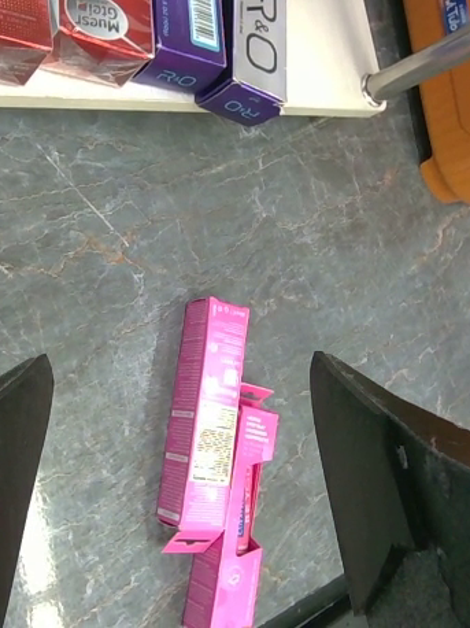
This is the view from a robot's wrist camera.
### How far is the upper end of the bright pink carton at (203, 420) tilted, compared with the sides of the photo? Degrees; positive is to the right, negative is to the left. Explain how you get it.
Ends: upper (216, 298); lower (188, 552)
Result: 6

